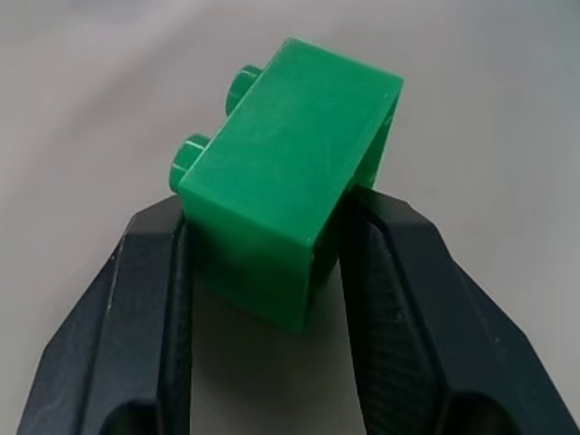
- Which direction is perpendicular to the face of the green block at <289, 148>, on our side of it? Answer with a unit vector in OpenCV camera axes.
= [0.06, -0.50, -0.87]
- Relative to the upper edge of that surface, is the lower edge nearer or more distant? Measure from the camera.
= nearer
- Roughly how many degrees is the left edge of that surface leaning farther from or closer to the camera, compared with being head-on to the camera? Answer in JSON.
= {"direction": "closer", "degrees": 4}
